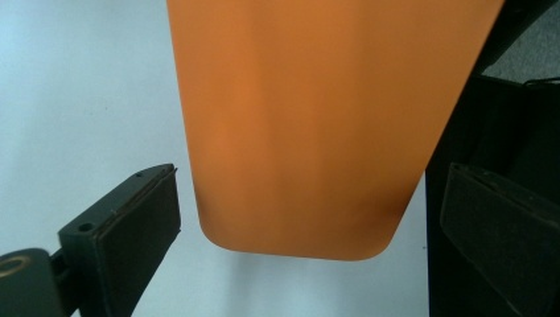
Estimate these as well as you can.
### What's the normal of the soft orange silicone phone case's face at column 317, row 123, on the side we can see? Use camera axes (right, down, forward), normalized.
[-0.04, 0.60, -0.80]

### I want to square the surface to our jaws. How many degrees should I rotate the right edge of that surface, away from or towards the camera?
turn it away from the camera by 2°

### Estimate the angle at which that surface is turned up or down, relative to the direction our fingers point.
down by 19°

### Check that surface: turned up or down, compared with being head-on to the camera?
down

